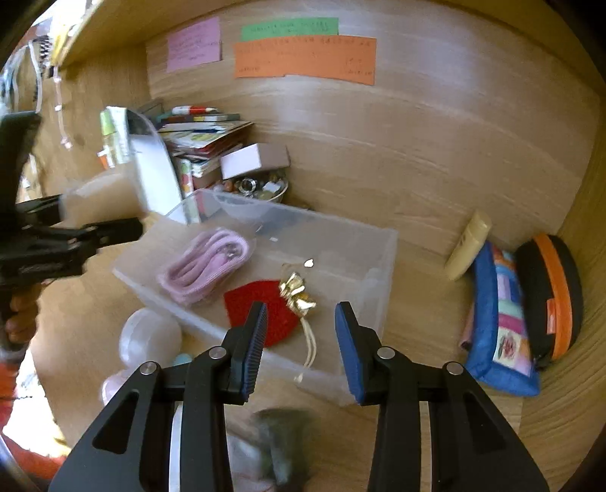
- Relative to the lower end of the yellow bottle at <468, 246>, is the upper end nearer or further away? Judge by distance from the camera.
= Nearer.
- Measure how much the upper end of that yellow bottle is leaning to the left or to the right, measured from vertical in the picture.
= 29 degrees right.
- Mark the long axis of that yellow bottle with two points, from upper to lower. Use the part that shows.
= <485, 213> and <449, 278>
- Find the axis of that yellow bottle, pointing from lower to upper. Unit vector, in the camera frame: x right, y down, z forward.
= (0.02, -0.74, -0.68)
